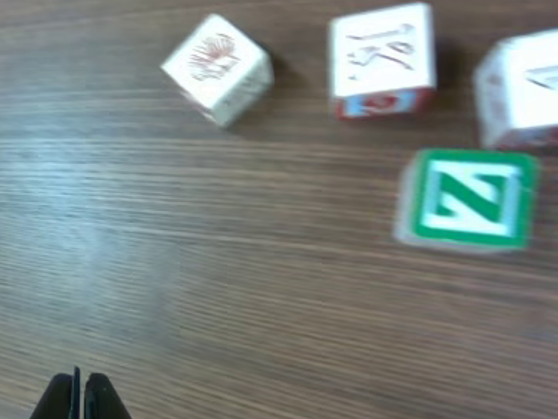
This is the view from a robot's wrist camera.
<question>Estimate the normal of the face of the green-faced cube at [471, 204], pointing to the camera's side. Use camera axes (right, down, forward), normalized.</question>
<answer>(-0.04, -0.12, -0.99)</answer>
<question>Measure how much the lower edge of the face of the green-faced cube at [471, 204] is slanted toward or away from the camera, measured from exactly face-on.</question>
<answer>8 degrees toward.</answer>
